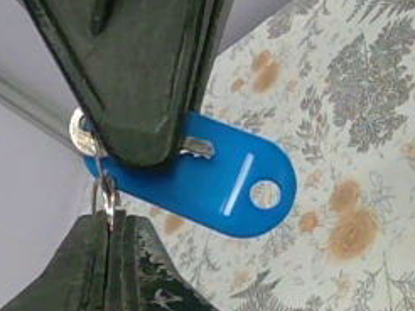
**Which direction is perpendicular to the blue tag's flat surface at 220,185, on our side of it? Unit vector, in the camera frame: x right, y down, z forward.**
x=-0.10, y=-0.28, z=-0.95

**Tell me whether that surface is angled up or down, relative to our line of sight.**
up

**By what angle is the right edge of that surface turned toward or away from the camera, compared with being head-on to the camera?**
toward the camera by 5°

